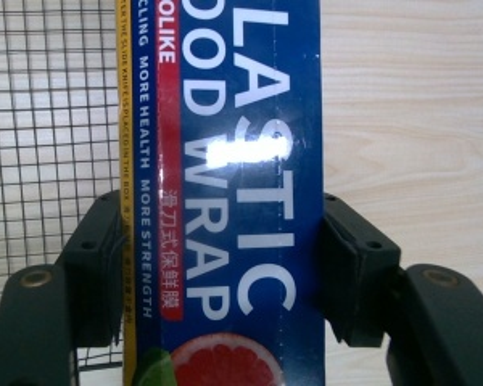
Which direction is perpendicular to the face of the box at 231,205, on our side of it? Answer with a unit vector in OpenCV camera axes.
x=0.32, y=-0.06, z=-0.95
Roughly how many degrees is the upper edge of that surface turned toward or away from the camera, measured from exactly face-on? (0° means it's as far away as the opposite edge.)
Away by 1 degree
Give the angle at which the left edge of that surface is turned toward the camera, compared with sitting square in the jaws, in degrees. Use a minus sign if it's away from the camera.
9
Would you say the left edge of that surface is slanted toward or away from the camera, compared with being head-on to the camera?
Toward
